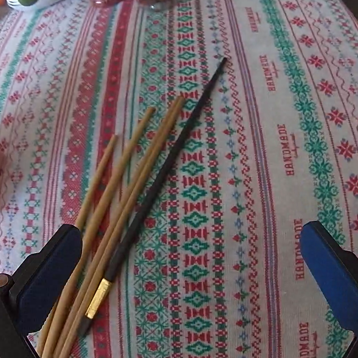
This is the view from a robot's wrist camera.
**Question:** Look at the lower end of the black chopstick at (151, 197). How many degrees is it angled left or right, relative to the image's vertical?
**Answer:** Left by 28 deg

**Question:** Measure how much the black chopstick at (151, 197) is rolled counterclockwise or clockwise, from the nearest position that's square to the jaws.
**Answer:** Clockwise by 31 deg

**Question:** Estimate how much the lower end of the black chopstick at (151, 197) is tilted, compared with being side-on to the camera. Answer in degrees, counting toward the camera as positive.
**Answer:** 8

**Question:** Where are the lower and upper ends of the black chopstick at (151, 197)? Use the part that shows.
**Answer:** (80, 335) and (226, 58)

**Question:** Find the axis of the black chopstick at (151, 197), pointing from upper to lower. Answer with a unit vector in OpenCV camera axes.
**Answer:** [-0.45, 0.87, -0.21]

